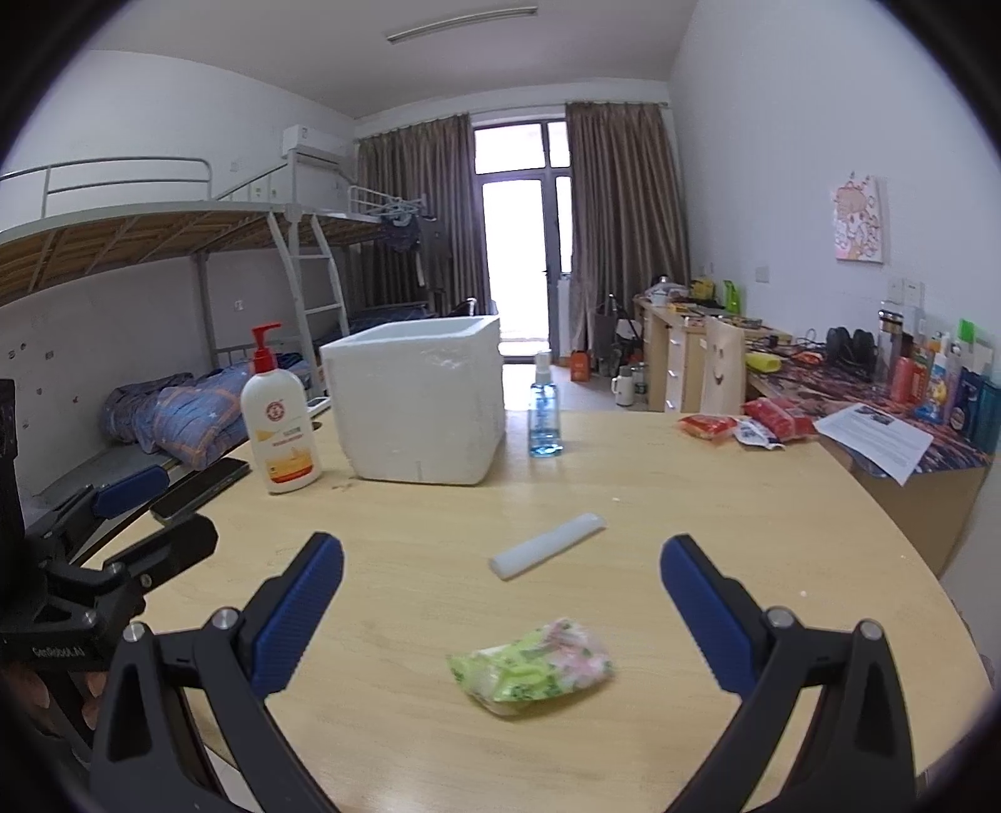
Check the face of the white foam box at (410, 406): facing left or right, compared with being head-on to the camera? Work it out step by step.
Normal (right, down, forward): x=-0.15, y=0.34, z=-0.93
Result: Left
